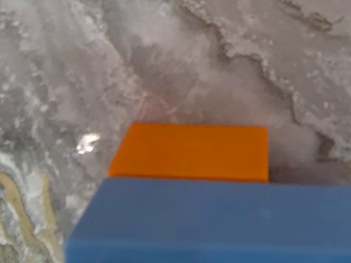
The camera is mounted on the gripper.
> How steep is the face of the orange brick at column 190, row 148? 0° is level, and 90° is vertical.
86 degrees
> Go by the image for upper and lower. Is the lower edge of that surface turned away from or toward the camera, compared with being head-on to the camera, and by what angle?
toward by 56 degrees
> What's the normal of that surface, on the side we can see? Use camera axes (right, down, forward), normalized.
[-0.02, -0.84, -0.54]
